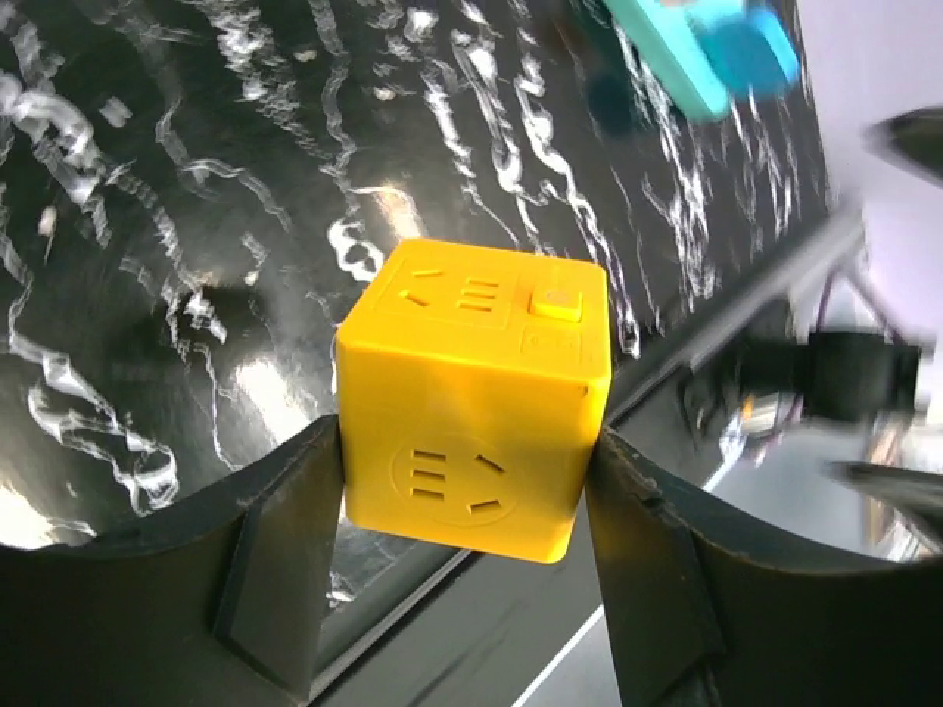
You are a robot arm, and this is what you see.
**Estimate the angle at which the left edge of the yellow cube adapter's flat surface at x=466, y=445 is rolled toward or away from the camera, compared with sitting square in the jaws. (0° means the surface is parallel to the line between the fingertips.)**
7° away from the camera

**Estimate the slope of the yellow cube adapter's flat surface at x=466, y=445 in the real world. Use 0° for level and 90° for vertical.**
49°

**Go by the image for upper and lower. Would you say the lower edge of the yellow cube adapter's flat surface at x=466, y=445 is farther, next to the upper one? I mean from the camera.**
Yes

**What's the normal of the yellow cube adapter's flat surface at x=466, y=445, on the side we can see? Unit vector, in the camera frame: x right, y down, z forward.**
(-0.13, 0.50, -0.86)

